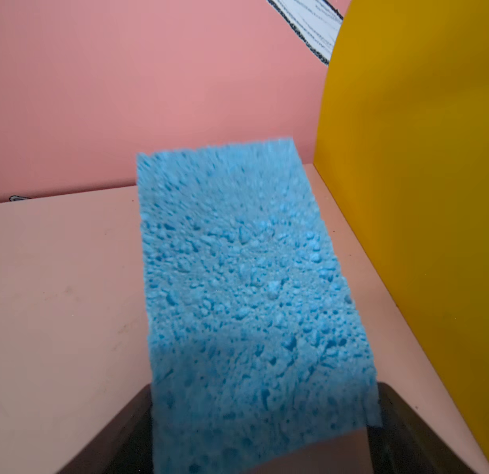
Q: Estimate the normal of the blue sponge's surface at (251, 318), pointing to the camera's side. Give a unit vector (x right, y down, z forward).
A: [0.01, -0.55, -0.84]
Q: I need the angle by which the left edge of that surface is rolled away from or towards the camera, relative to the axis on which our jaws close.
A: 4° towards
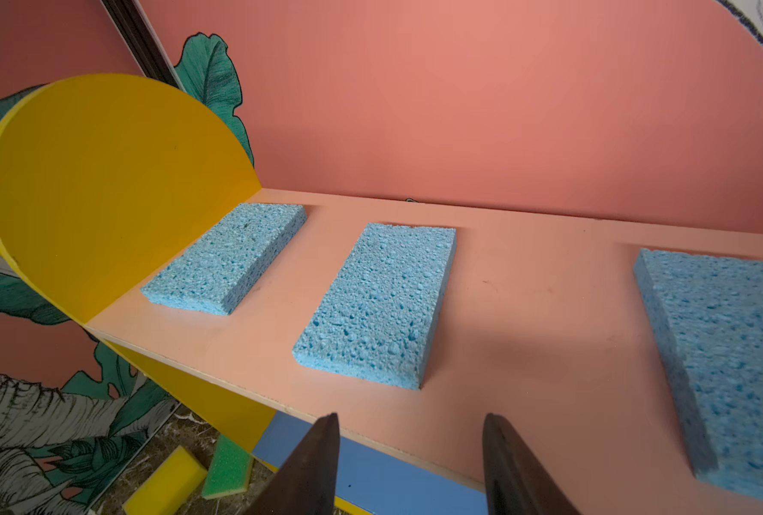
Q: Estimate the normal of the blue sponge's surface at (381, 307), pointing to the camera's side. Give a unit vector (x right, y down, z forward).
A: [-0.19, -0.76, -0.63]
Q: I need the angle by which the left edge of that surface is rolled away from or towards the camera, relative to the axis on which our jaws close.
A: 8° away
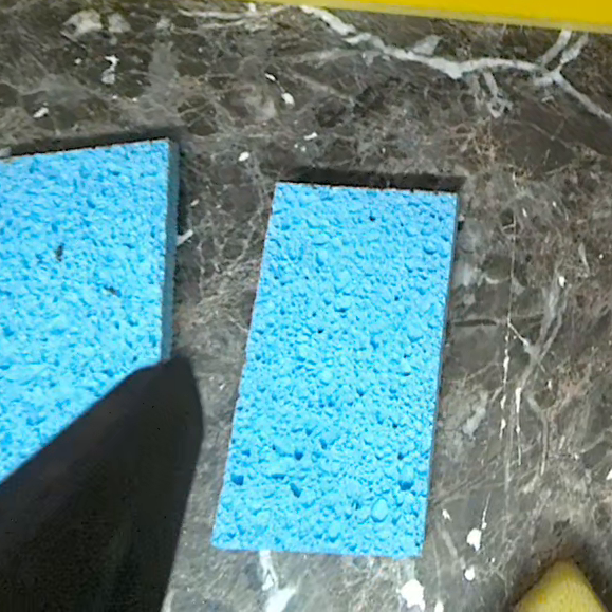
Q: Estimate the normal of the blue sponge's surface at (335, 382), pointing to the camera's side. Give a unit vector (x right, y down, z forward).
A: [-0.24, 0.00, -0.97]
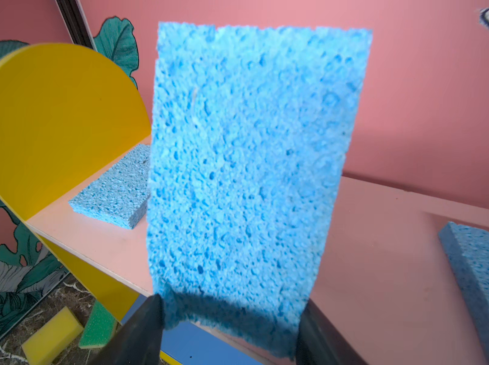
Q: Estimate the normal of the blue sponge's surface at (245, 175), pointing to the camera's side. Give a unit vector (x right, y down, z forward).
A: [-0.15, 0.17, -0.97]
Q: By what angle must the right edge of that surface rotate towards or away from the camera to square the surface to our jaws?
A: turn it 14° away from the camera
